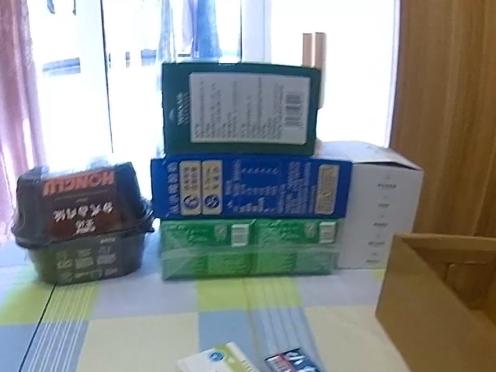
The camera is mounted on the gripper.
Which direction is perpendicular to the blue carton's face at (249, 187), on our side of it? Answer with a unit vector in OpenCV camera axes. [0.17, 0.31, -0.94]
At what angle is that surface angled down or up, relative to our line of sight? Down by 18 degrees
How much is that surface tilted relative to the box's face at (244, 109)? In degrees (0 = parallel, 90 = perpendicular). 1 degree
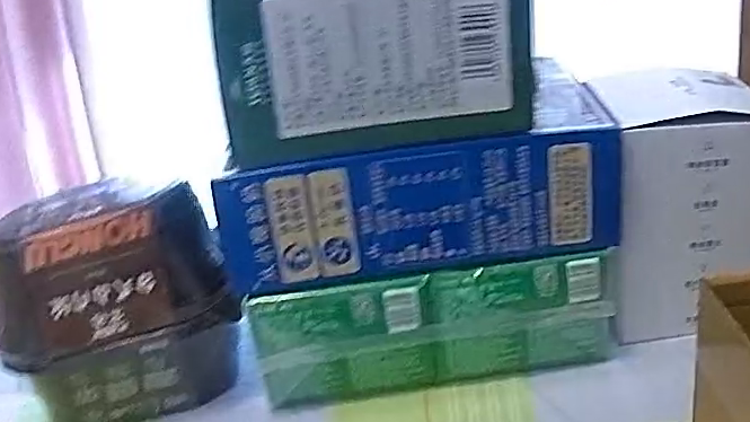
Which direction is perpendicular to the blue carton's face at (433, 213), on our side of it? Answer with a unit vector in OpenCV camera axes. [0.00, 0.38, -0.92]
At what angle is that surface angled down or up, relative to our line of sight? Down by 23 degrees
